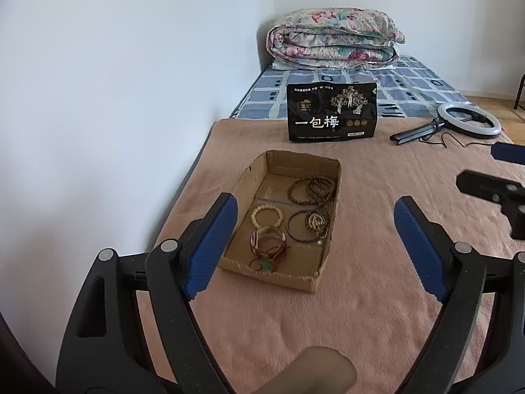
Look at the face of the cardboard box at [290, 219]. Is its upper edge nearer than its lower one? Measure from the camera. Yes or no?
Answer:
no
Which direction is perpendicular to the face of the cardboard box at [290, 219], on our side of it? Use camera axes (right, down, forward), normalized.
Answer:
x=-0.15, y=-0.68, z=-0.72
